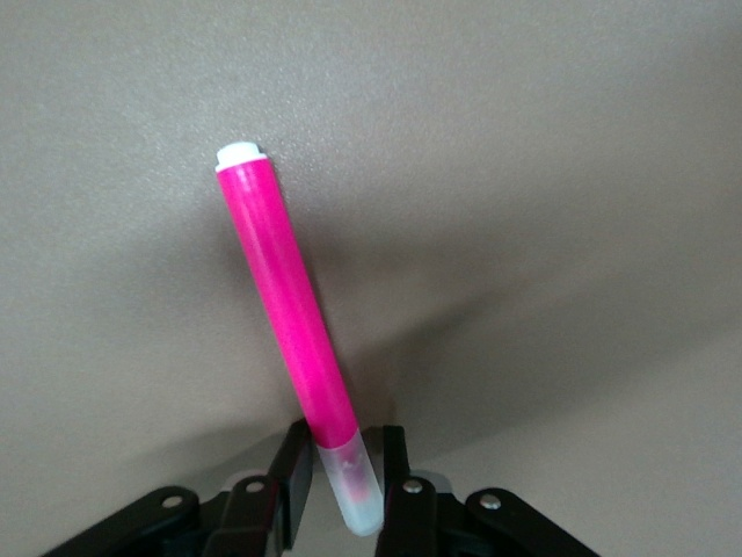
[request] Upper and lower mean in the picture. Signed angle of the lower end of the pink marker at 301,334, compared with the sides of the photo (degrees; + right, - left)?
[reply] 19
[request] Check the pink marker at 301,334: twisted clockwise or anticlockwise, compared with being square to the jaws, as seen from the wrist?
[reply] anticlockwise
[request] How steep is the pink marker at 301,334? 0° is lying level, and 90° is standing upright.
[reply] 1°
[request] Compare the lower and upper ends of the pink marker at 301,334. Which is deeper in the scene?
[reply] lower
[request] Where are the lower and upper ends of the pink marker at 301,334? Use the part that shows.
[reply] 372,532 and 235,143
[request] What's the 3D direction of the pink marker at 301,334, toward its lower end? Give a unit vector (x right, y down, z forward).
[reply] x=0.27, y=0.93, z=0.26
